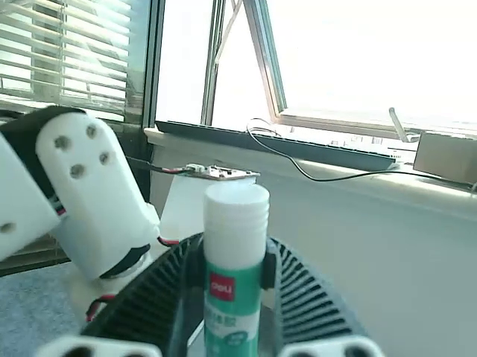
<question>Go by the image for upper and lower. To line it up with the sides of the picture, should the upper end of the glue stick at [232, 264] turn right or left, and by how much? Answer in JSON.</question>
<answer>{"turn": "none", "degrees": 0}</answer>
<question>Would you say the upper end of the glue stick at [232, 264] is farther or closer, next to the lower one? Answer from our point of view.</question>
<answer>Closer.</answer>
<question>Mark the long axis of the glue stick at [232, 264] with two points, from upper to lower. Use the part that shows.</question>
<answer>[233, 183] and [232, 356]</answer>
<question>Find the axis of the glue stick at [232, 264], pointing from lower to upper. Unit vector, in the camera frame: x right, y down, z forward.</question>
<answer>x=0.01, y=-0.96, z=-0.28</answer>
